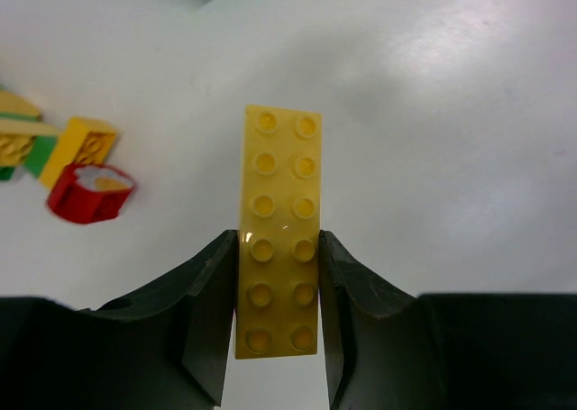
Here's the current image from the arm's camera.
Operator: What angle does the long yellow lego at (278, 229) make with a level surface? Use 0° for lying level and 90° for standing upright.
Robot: 17°
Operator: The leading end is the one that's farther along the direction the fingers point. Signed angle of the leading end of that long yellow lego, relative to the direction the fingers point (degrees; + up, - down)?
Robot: 35
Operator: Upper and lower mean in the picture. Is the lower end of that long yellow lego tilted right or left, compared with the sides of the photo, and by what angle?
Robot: 1° left
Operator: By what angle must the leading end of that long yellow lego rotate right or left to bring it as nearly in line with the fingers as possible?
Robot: turn it 2° left
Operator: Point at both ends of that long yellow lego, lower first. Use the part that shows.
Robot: (276, 358) and (281, 106)
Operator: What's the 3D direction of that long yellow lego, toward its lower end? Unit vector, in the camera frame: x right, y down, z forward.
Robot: [-0.02, 1.00, -0.06]
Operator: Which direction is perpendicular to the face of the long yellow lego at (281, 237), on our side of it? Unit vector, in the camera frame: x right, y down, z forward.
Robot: [0.21, -0.06, -0.98]
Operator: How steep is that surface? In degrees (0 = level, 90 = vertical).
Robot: 24°
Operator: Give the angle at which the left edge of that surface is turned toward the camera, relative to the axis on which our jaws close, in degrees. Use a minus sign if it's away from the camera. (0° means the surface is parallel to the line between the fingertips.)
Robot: 13
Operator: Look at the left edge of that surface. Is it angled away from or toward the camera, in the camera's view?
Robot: toward
